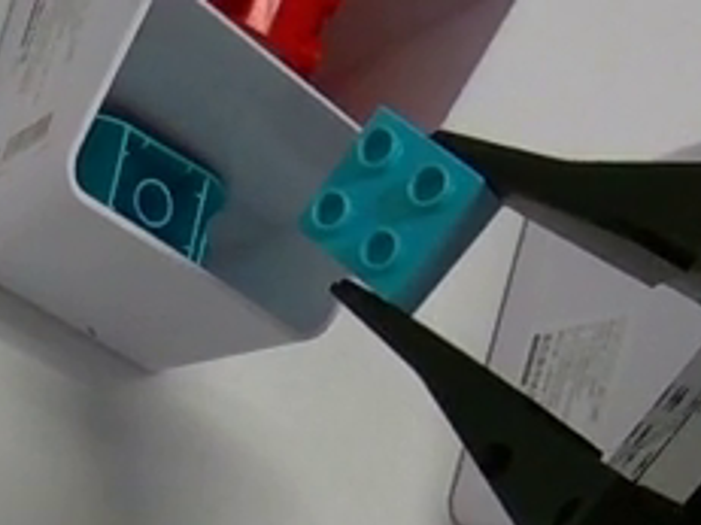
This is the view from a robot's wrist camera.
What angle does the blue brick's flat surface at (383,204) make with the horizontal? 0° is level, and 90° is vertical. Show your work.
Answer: Normal (right, down, forward): x=-0.29, y=-0.23, z=-0.93
Up: x=0.71, y=-0.19, z=-0.68
Result: 62°.
